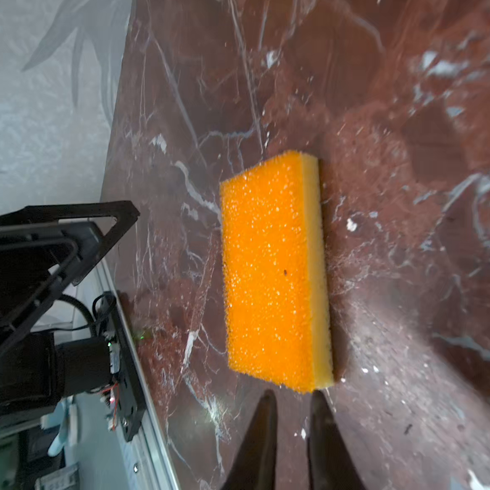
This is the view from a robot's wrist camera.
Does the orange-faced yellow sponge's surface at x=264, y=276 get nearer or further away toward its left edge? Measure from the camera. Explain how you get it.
Normal (right, down, forward): [-0.80, -0.02, -0.60]
Result: Further away

